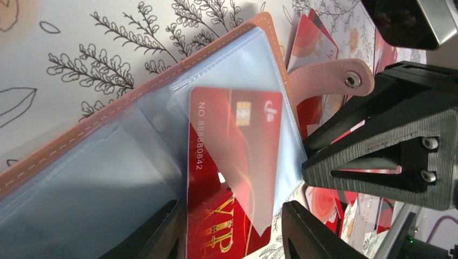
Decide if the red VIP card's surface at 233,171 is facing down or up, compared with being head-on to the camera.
down
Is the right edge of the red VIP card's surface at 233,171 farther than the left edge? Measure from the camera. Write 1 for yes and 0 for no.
1
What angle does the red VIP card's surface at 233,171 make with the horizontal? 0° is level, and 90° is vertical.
5 degrees
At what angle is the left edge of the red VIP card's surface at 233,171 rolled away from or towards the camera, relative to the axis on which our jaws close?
38 degrees towards
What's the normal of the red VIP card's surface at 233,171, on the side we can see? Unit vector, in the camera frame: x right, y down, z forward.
x=0.60, y=0.14, z=-0.79
